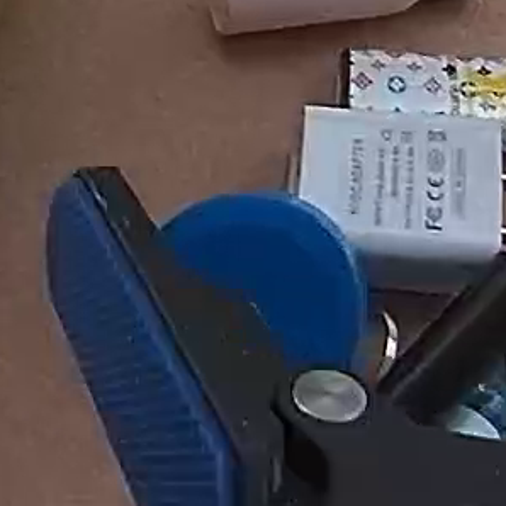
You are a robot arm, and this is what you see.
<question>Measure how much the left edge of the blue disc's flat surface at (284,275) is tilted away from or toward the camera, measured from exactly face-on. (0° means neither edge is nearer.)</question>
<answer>away by 6°</answer>
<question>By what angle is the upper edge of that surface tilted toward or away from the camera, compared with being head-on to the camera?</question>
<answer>toward by 7°</answer>
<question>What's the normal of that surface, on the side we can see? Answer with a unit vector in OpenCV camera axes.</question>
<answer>(-0.13, 0.11, -0.99)</answer>
